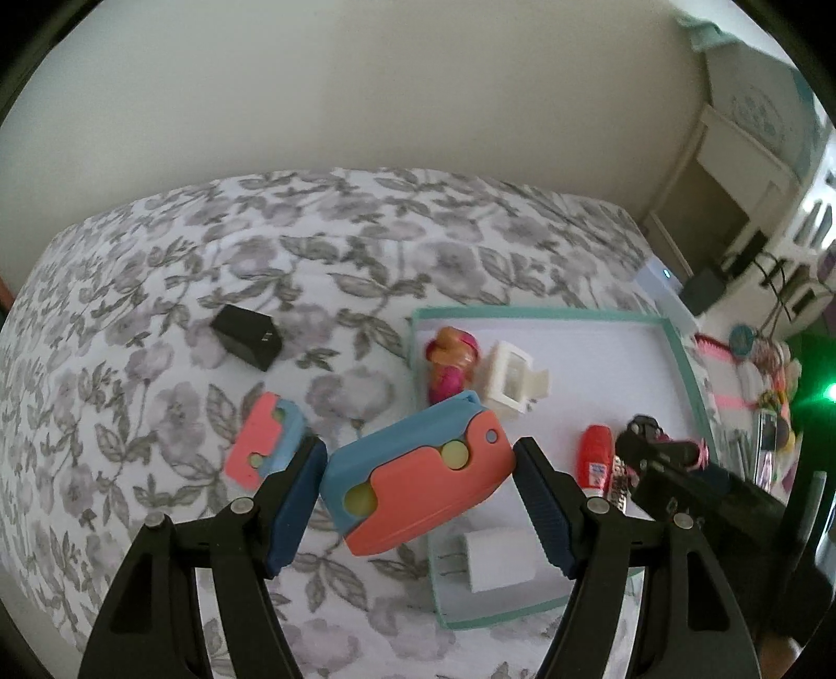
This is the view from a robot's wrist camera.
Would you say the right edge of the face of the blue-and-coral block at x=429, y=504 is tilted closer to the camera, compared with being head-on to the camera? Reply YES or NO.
NO

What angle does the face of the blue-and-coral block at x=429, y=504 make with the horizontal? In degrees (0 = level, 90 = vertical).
9 deg

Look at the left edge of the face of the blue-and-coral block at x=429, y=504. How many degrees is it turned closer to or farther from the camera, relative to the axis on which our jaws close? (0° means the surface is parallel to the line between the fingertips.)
closer by 7 deg

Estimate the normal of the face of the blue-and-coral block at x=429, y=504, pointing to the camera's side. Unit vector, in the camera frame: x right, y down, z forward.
[0.13, -0.38, -0.91]

